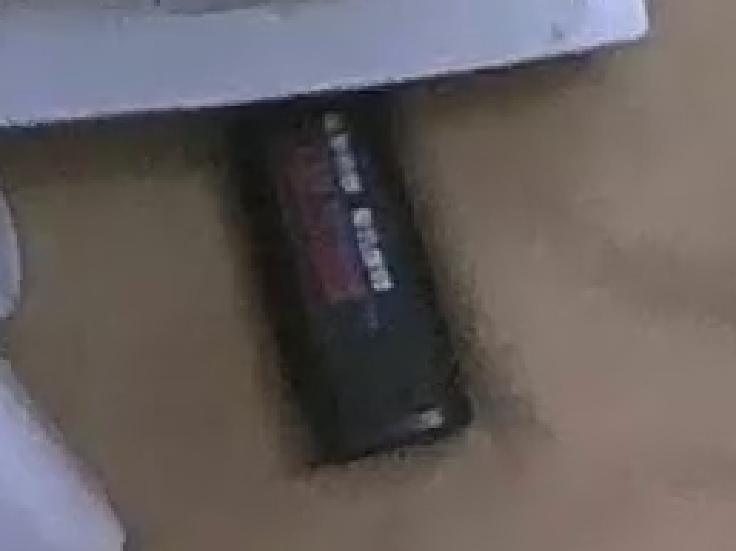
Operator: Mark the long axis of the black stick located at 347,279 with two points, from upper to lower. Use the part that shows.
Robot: 298,96 and 396,460
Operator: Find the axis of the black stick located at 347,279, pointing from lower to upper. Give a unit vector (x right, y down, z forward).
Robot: x=-0.27, y=-0.96, z=0.06
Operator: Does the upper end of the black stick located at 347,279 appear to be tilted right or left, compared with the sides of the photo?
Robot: Left
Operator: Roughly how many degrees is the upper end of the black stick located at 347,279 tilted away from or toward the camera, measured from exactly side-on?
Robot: Away from the camera by 4°
